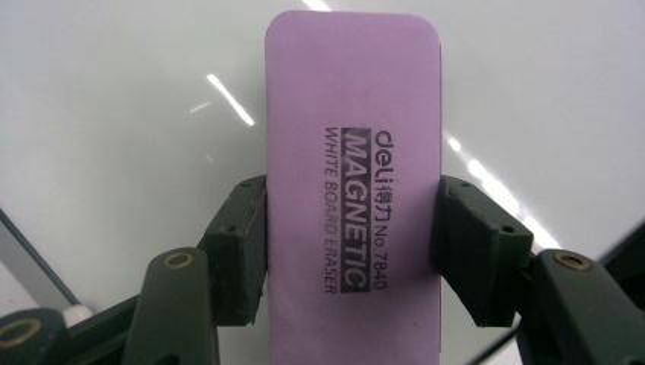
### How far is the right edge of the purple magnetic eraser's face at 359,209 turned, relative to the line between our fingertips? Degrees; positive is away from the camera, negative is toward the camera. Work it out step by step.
Normal (right, down, forward): x=0.03, y=0.06, z=-1.00
Line between the fingertips: x=1.00, y=0.01, z=0.01
Result: 1

